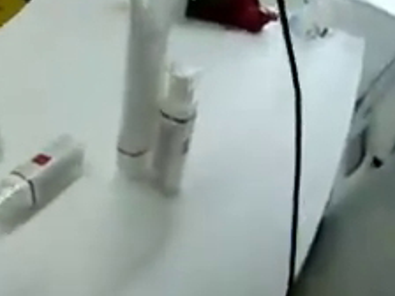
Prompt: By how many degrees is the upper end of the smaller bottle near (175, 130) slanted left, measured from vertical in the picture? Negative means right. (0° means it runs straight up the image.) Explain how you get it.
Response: Ends: upper (184, 67); lower (163, 193)
Result: -9

